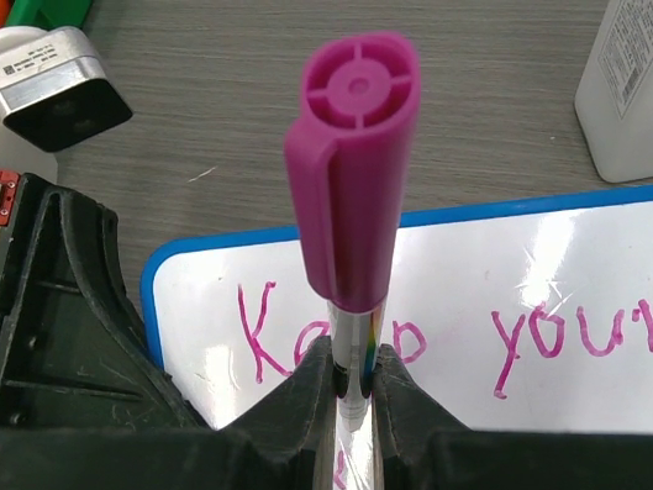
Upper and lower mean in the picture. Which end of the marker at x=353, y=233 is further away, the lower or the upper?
lower
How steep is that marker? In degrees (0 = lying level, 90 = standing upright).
77°
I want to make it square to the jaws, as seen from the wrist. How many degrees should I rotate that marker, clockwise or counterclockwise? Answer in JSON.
{"turn": "CCW", "degrees": 1}
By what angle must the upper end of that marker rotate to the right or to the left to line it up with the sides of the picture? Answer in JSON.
{"turn": "none", "degrees": 0}
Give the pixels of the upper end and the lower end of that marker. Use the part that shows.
x=354, y=30 and x=352, y=419
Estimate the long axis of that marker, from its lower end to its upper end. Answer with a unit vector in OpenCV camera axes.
x=-0.04, y=-0.58, z=-0.81
